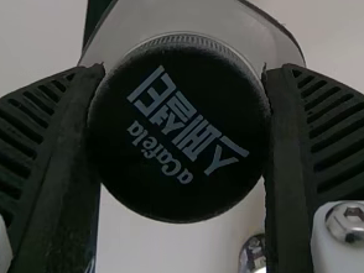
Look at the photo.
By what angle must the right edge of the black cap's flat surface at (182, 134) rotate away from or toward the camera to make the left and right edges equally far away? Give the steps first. Normal (right, down, forward): (-0.06, 0.40, -0.92)
Result: Turn it away from the camera by 4 deg
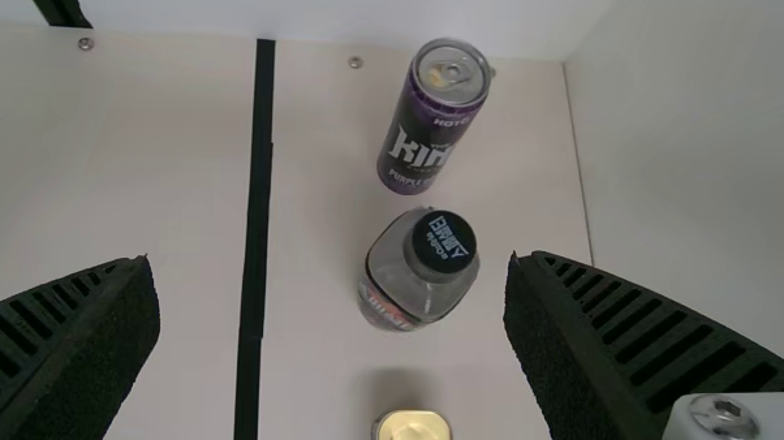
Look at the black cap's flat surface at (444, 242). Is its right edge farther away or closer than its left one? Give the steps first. Normal (right, down, forward): (0.15, -0.32, -0.93)
Result: Farther away
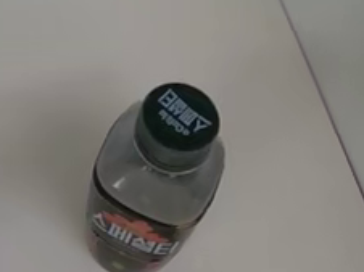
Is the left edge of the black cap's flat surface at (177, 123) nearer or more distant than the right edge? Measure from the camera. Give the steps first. Normal (right, down, forward): (0.22, -0.47, -0.85)
Result: Nearer
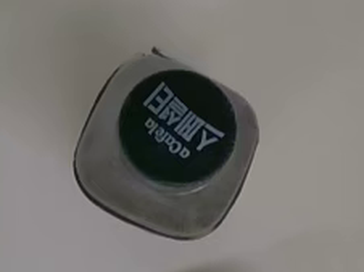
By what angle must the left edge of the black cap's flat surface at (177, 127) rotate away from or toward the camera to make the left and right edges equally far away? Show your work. Normal (right, down, forward): (0.08, -0.13, -0.99)
Result: Turn it away from the camera by 4 deg
